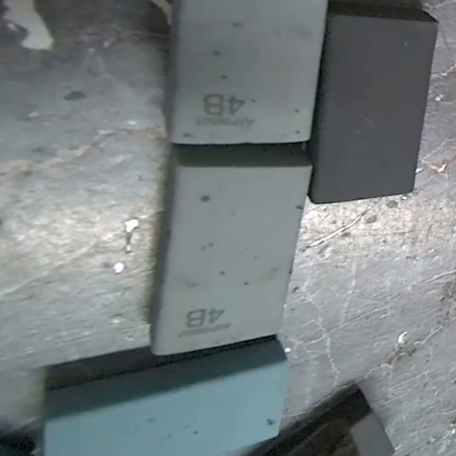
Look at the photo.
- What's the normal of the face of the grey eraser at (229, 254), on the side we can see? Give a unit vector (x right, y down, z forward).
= [0.17, 0.53, -0.83]
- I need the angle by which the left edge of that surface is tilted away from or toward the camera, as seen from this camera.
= 13° toward
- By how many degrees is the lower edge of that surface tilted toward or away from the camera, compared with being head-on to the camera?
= 34° away
